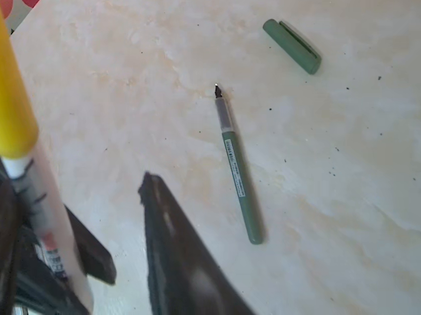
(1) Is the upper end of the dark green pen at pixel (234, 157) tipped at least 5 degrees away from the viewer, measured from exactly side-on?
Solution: yes
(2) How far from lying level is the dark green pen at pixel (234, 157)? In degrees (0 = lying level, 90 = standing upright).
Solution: 1 degree
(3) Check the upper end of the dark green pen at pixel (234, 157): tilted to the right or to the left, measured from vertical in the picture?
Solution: left
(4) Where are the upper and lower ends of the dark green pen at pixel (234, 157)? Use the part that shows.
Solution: (215, 84) and (257, 244)
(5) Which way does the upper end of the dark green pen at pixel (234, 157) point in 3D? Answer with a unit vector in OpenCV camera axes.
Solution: x=-0.16, y=-0.96, z=0.24
